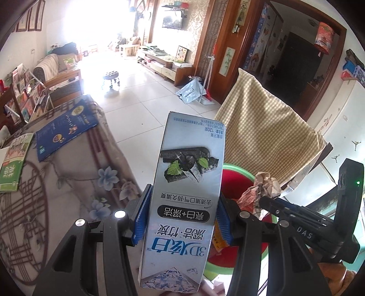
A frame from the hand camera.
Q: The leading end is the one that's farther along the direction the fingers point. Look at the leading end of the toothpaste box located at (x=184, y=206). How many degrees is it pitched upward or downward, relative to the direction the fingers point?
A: upward by 58 deg
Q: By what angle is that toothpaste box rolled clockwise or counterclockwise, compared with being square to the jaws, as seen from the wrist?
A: clockwise by 13 deg
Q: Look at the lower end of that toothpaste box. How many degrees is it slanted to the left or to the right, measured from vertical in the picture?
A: to the left by 11 deg
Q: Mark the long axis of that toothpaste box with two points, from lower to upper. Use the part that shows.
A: (x=164, y=292) and (x=200, y=116)
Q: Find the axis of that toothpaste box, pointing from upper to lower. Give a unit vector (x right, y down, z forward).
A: [-0.19, 0.93, -0.33]
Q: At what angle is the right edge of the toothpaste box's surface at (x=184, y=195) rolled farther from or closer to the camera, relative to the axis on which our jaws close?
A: farther from the camera by 5 deg
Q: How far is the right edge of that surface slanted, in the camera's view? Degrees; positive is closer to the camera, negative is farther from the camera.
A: -6
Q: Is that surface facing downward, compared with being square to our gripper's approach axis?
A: no
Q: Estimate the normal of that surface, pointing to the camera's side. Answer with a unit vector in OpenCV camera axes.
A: [0.10, -0.31, -0.95]
